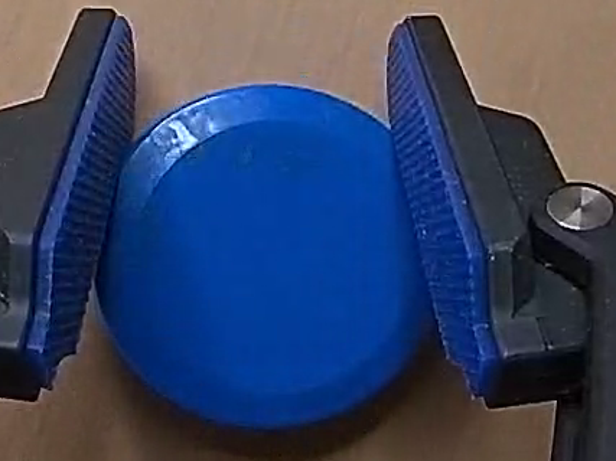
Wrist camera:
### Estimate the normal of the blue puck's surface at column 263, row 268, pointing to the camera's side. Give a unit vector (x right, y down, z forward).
(0.19, 0.16, -0.97)

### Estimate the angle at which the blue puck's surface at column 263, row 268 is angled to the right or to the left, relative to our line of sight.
Right by 8°

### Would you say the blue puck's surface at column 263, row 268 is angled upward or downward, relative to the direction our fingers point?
Up

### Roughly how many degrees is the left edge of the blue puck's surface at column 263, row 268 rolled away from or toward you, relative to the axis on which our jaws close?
Toward by 7°

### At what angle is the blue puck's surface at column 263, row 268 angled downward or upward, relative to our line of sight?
Down by 12°

